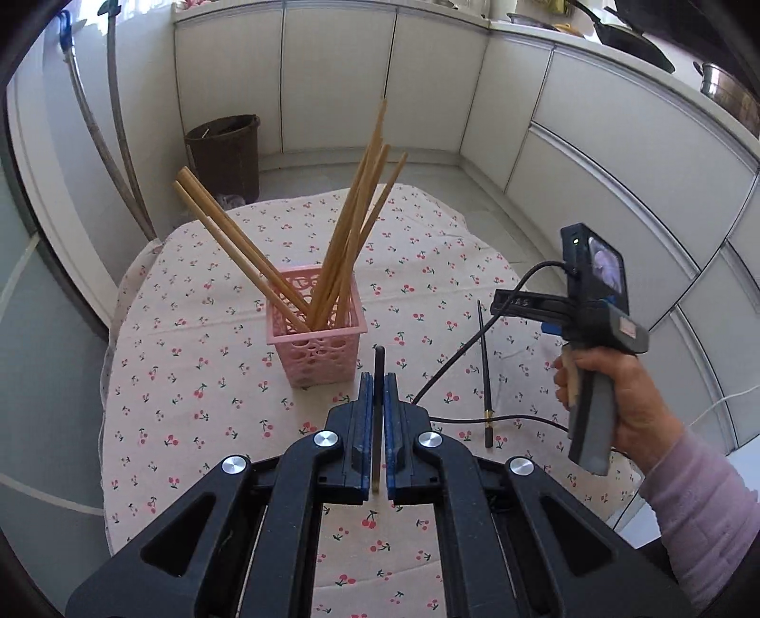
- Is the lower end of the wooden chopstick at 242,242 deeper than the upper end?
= yes
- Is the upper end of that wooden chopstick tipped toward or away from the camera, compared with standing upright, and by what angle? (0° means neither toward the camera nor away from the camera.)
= 13° away
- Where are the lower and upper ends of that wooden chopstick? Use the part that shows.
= 310,312 and 179,171
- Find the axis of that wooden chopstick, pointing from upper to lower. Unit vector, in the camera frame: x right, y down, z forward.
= x=0.39, y=0.55, z=0.74
